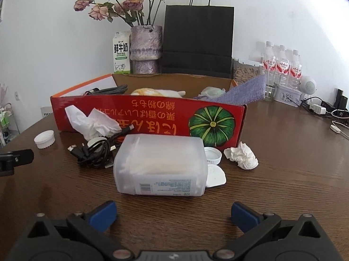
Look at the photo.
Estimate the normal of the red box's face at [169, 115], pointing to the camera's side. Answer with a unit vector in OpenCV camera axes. (-0.23, 0.47, -0.85)
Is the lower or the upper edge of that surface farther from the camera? The lower edge
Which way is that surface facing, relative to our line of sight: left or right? Left
